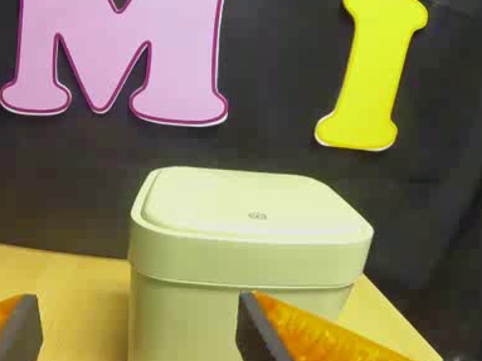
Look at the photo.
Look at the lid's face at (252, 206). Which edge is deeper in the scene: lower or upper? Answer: upper
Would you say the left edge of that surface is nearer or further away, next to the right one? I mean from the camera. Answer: nearer
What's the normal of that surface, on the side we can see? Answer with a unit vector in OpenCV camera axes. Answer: x=0.12, y=-0.95, z=-0.28
